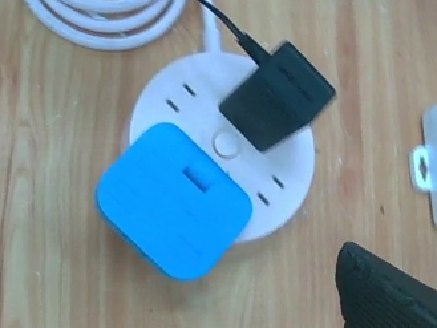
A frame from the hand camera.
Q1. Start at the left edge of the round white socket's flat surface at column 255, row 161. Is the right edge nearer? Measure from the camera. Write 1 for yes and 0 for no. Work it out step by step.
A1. Normal (right, down, forward): (0.33, -0.22, -0.92)
Result: 0

